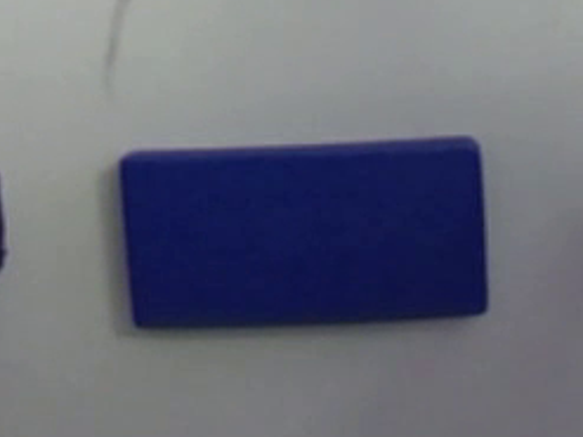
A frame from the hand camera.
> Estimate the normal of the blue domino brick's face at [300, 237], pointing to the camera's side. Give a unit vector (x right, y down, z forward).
x=-0.02, y=0.24, z=-0.97
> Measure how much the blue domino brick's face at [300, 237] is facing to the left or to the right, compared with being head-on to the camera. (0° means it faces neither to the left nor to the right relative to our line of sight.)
Left by 1°
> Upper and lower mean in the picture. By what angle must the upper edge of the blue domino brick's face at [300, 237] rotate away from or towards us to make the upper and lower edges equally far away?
Turn it away from us by 15°
